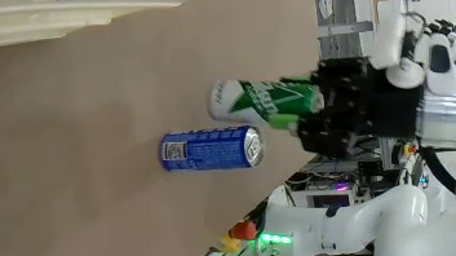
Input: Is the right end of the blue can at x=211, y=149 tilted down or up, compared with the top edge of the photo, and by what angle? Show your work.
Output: Ends: right x=263, y=146; left x=160, y=153
Result: up by 4°
